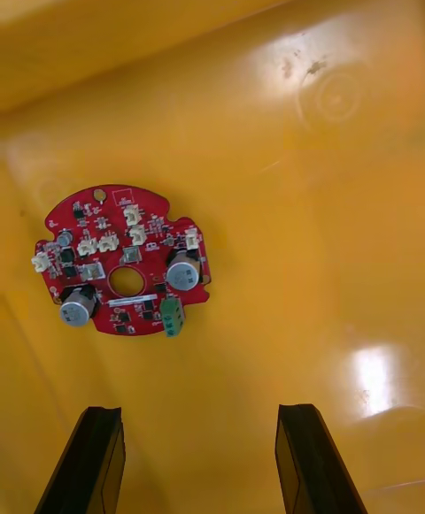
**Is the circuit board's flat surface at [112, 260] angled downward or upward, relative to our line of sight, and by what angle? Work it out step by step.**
Normal (right, down, forward): (0.01, 0.44, -0.90)
Result: 28° downward

